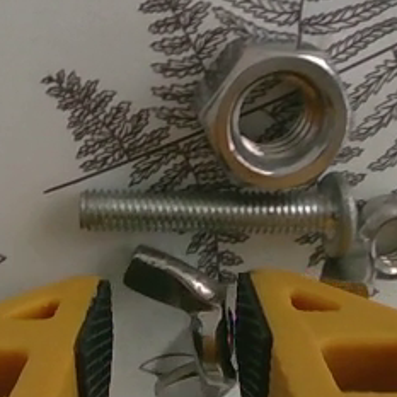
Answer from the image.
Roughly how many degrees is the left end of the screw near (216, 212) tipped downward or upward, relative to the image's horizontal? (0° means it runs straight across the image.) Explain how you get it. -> Ends: left (80, 210); right (357, 214)
Result: Upward by 1°.
